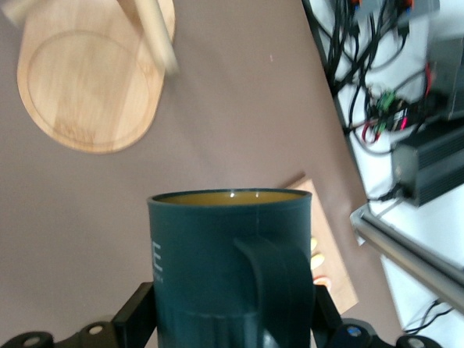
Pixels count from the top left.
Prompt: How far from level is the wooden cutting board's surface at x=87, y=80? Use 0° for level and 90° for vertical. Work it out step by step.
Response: Normal (right, down, forward): [0.28, 0.32, -0.91]
Up: [0.31, 0.31, -0.90]
Result: 2 degrees.

